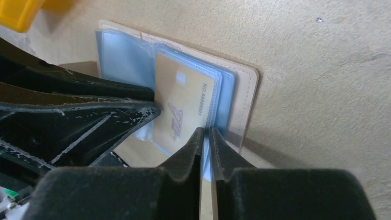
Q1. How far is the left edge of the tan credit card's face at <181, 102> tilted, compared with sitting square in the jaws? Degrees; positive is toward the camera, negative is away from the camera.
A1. -37

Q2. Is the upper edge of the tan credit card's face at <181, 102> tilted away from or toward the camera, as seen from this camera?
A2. Toward the camera.

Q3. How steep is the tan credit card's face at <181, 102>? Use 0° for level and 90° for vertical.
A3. 2 degrees.

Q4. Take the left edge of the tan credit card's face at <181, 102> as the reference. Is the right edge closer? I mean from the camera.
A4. Yes.

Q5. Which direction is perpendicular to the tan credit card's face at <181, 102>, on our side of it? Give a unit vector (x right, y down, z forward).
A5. x=-0.65, y=0.31, z=-0.70

